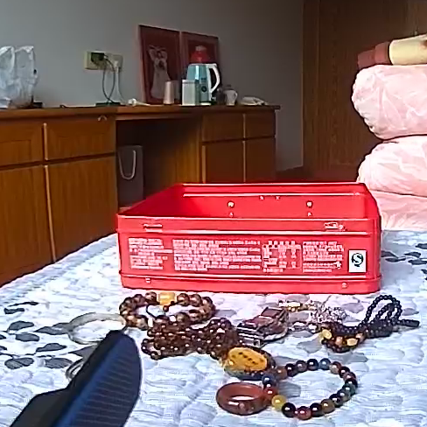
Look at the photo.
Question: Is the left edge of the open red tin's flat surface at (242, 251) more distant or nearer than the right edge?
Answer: More distant

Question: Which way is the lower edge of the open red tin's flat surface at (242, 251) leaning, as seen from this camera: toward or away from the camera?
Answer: Away

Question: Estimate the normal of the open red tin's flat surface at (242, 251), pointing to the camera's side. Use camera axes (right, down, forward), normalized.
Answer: x=-0.21, y=0.18, z=-0.96

